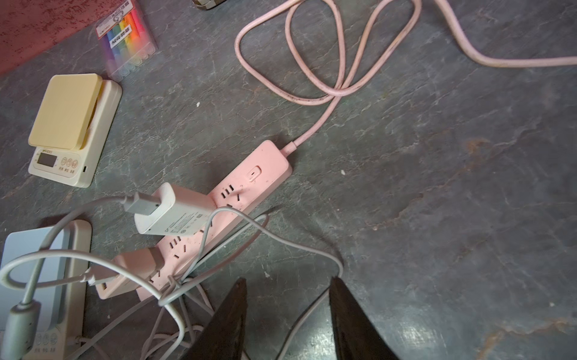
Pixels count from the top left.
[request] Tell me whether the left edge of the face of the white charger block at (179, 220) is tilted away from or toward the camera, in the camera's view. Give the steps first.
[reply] Normal (right, down, forward): x=0.57, y=0.70, z=-0.42
Result: Toward
